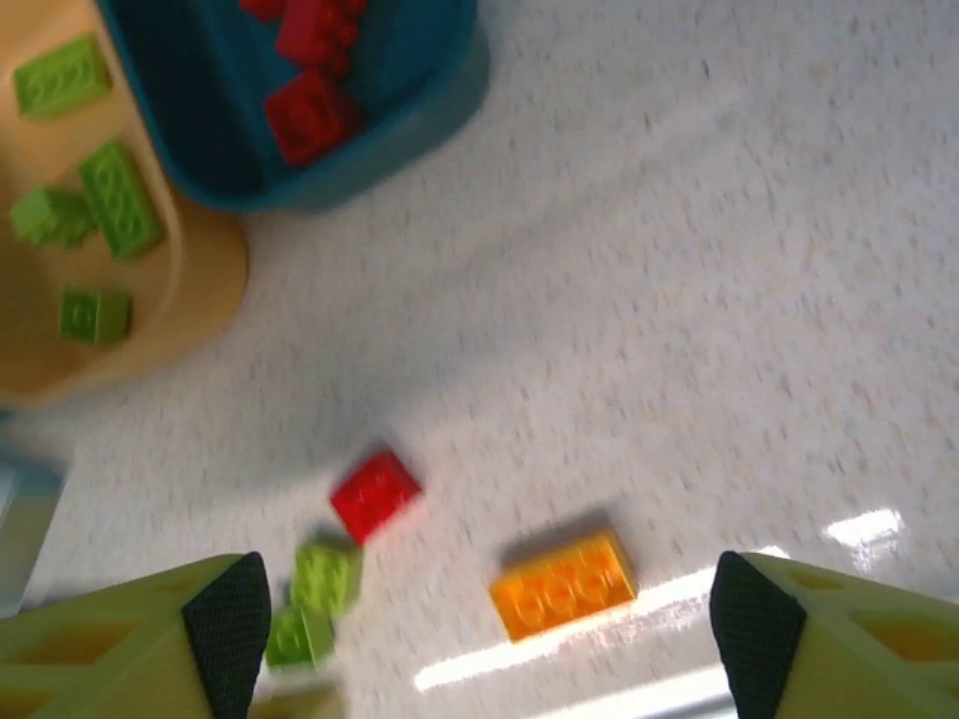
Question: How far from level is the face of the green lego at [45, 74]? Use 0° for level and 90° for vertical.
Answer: 3 degrees

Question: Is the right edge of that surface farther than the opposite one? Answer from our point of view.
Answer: no

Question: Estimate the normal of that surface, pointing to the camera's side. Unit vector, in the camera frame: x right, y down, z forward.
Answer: [-0.31, -0.02, -0.95]

